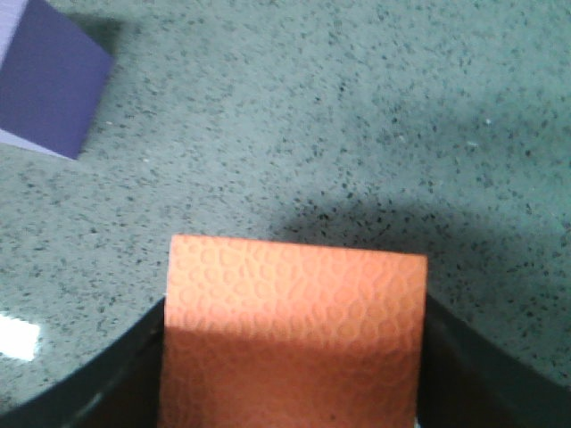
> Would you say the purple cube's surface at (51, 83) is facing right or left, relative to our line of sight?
right
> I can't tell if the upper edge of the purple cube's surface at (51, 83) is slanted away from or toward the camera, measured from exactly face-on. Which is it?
toward
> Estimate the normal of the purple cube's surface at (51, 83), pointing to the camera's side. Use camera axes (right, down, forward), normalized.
[0.93, 0.30, -0.19]
